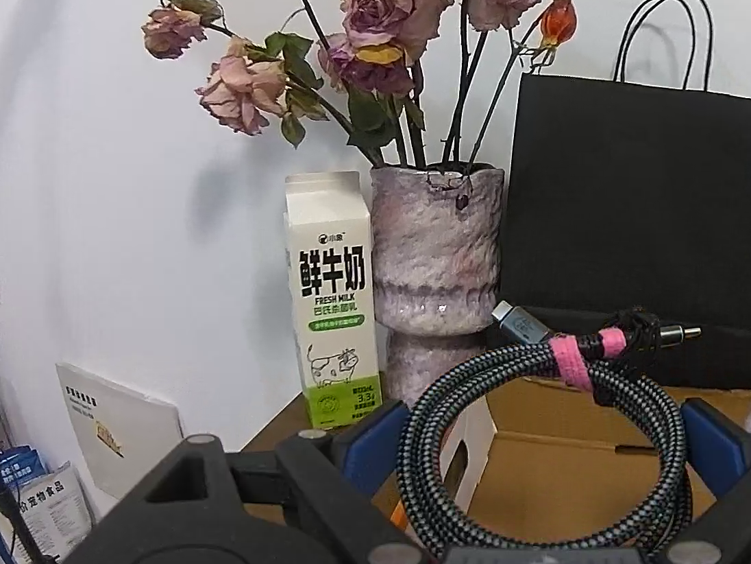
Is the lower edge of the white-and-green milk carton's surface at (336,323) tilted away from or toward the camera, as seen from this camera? Away.
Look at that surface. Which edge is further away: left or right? Right.
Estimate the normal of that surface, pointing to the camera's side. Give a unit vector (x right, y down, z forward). x=0.23, y=0.25, z=-0.94
